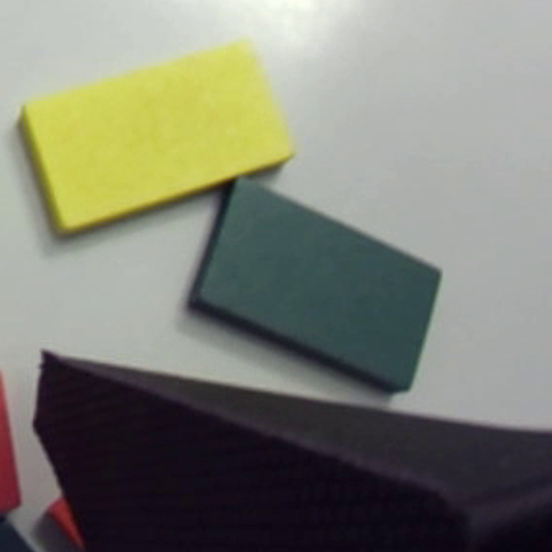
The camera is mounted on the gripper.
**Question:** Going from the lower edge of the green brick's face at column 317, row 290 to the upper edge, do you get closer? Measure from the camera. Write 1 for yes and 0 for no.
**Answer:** 0

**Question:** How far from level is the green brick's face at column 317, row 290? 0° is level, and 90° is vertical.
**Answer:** 1 degree

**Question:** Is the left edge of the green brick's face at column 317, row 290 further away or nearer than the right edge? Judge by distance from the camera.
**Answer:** nearer

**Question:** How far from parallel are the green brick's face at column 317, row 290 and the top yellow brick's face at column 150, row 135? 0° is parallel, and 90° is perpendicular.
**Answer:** 1 degree

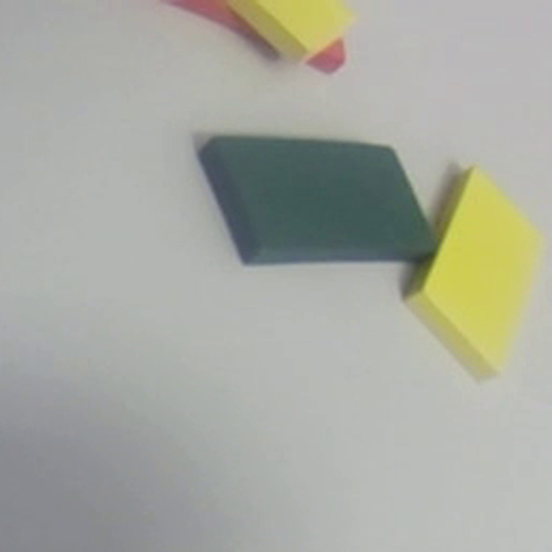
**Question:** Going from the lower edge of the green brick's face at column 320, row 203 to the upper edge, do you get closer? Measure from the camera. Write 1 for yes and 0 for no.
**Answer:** 0

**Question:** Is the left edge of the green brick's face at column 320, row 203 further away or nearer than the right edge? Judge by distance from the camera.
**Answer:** nearer

